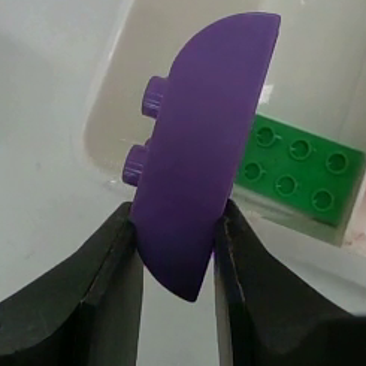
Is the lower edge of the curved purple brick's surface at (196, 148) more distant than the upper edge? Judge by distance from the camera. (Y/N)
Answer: Y
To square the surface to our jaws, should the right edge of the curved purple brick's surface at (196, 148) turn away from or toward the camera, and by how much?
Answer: Turn it 4 deg away from the camera.
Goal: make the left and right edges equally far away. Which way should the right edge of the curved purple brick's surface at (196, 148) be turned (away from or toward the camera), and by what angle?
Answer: Turn it 5 deg away from the camera.
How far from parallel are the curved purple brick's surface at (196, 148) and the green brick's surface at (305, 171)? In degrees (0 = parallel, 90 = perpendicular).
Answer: 21 deg.
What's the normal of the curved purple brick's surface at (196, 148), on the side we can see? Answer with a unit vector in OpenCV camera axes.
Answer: (-0.11, 0.20, -0.97)
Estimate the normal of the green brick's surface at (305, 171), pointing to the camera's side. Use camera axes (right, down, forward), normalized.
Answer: (-0.37, -0.06, -0.93)
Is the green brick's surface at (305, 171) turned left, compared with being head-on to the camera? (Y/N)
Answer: Y
